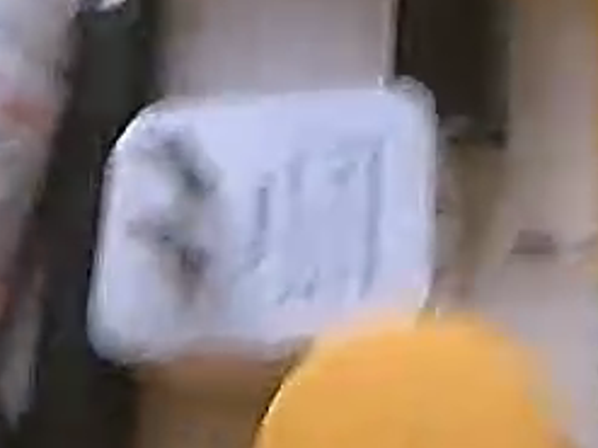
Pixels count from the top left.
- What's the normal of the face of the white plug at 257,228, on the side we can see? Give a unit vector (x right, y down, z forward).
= (-0.29, -0.37, -0.88)
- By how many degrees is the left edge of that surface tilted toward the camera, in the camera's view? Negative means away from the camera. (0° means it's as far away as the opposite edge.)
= -20
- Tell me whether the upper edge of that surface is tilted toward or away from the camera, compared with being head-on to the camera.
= away
